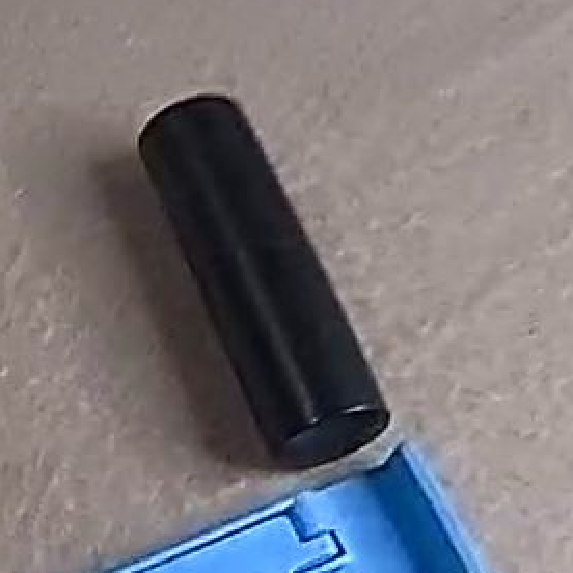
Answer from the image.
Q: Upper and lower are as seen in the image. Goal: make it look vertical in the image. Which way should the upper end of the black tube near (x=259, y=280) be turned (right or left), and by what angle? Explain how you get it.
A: Ends: upper (x=178, y=102); lower (x=334, y=460)
Result: Turn it 24 degrees right
